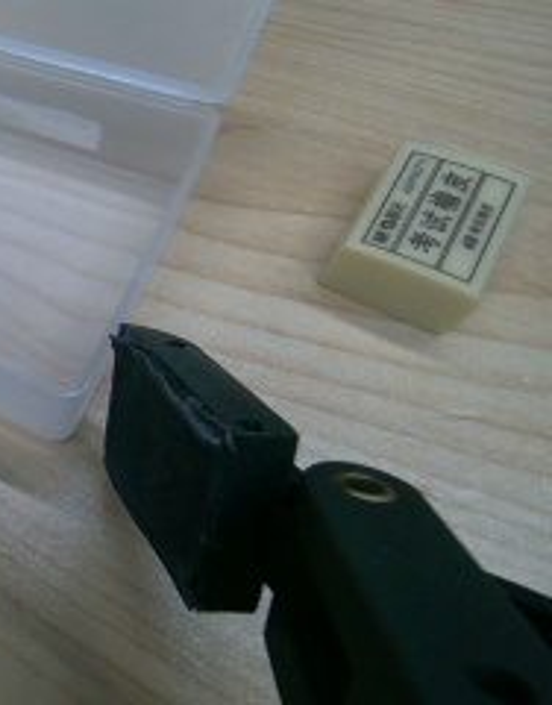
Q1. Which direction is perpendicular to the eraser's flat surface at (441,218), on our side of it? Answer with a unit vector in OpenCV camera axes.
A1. [0.32, -0.48, -0.81]

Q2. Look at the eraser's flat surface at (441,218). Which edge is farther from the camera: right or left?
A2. The right edge.

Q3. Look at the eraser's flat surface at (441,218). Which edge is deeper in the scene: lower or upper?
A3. The upper edge.

